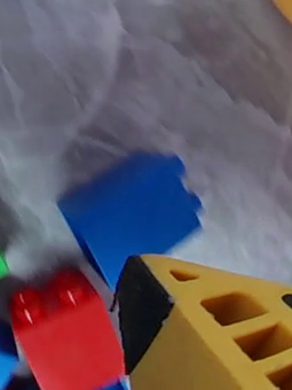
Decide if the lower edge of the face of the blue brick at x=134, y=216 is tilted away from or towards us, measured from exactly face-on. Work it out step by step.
Normal (right, down, forward): [0.37, 0.16, -0.92]
Result: Away from us
